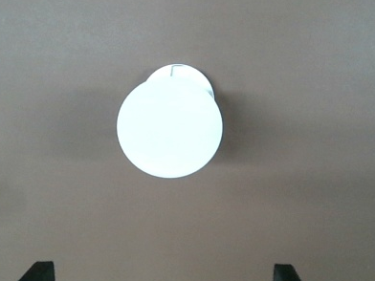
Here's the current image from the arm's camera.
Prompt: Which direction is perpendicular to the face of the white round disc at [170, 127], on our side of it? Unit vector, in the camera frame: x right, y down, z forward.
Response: x=0.03, y=-0.08, z=-1.00

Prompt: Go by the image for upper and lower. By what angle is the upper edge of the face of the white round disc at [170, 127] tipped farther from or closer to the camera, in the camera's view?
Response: 6 deg farther.

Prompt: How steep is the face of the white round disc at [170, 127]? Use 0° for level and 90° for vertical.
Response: 15 deg.

